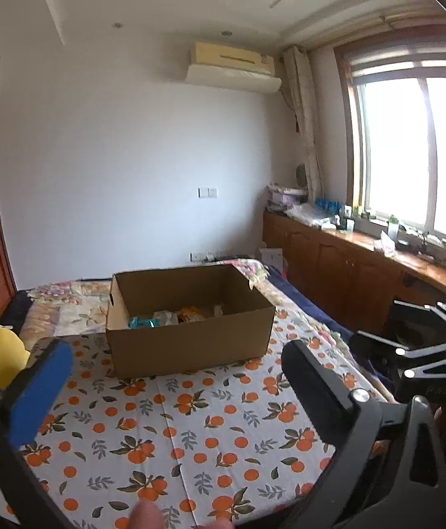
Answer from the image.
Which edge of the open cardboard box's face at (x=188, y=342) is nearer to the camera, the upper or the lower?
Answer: the upper edge
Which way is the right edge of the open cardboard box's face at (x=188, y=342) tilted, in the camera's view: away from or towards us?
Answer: away from us
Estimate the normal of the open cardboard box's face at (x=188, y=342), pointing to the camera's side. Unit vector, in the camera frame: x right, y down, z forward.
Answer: x=0.35, y=0.39, z=-0.85
